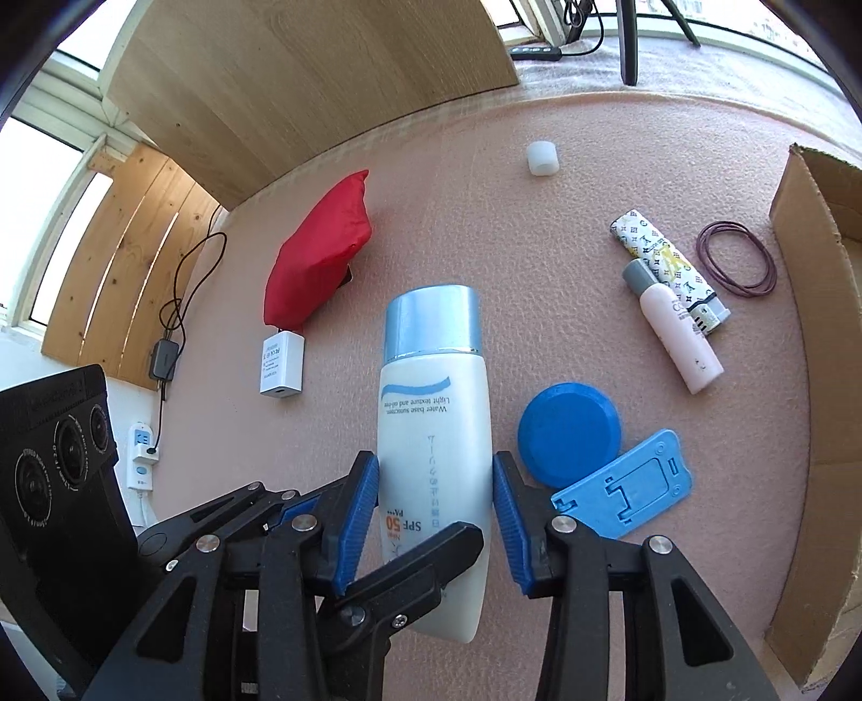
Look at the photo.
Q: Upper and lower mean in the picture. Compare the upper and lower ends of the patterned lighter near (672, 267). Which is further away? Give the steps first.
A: Ends: upper (619, 215); lower (720, 324)
Axis, lower to upper (right, down, forward): [-0.39, -0.77, 0.51]
Result: upper
